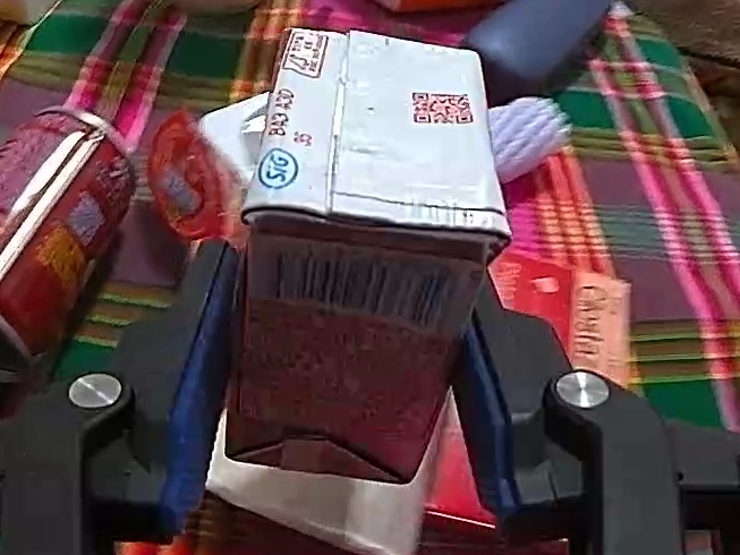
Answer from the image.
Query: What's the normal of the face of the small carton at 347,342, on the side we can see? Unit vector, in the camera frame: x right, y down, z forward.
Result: [-0.08, 0.69, -0.72]
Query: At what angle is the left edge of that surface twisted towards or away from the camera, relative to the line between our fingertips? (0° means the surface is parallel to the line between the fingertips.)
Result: Away from the camera by 7°.
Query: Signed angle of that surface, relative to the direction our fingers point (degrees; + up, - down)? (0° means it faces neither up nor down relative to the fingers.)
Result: -13
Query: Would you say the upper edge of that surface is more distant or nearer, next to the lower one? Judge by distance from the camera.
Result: Nearer.
